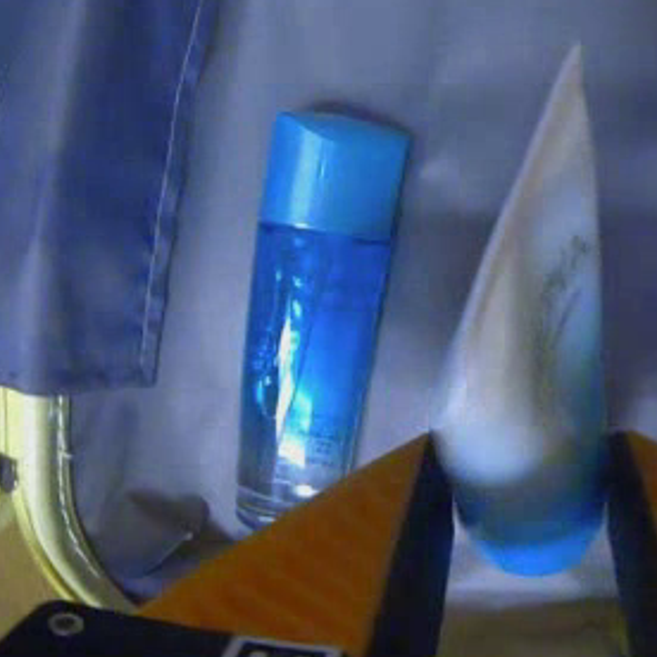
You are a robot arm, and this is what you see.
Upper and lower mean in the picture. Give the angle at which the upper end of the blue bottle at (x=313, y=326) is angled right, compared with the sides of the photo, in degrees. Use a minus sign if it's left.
9

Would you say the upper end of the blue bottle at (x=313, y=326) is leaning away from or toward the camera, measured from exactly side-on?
toward the camera

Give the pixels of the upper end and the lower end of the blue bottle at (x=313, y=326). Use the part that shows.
(x=352, y=117) and (x=285, y=535)

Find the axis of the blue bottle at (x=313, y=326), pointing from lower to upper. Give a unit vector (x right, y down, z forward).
(0.15, -0.96, -0.24)

